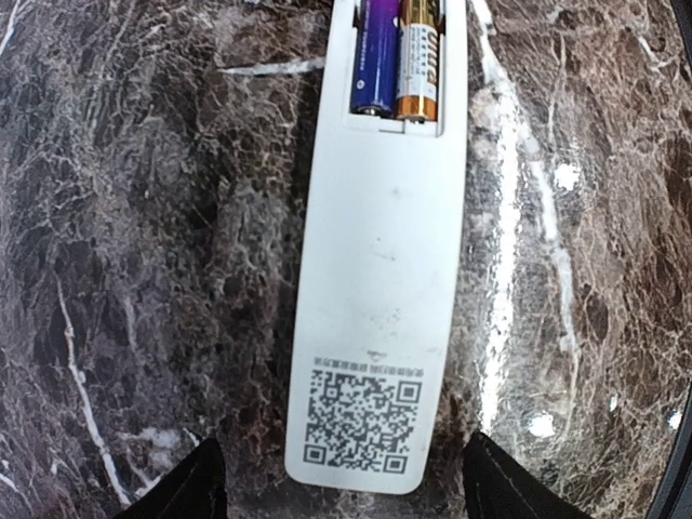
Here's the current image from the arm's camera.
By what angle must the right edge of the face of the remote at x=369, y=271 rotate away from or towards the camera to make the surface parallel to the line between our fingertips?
Turn it 6° away from the camera
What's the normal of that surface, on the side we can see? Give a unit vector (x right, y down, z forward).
[-0.09, -0.02, -1.00]
